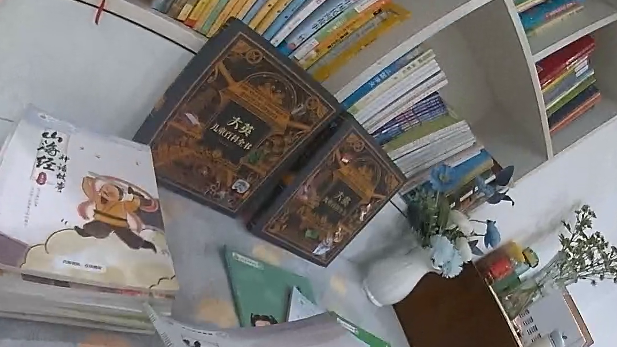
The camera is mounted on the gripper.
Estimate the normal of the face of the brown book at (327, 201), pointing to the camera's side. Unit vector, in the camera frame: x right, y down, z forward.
[0.47, 0.43, -0.77]
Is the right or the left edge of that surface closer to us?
The left edge.
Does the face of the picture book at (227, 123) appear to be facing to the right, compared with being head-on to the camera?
Yes.
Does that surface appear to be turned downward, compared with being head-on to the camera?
Yes.
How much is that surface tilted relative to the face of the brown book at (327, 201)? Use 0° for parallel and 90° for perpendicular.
8°.
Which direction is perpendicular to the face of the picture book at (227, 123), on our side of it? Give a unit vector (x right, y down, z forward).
[0.37, 0.53, -0.76]
